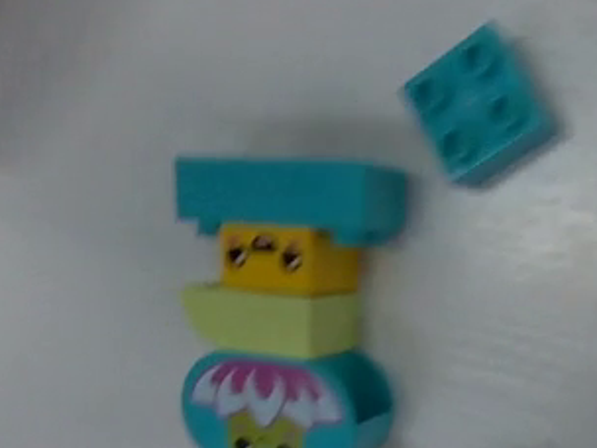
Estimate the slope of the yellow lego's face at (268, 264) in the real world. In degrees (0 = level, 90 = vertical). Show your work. Normal (right, down, forward): (-0.50, -0.04, -0.86)
Up: (-0.50, -0.02, -0.86)
Result: 1°.
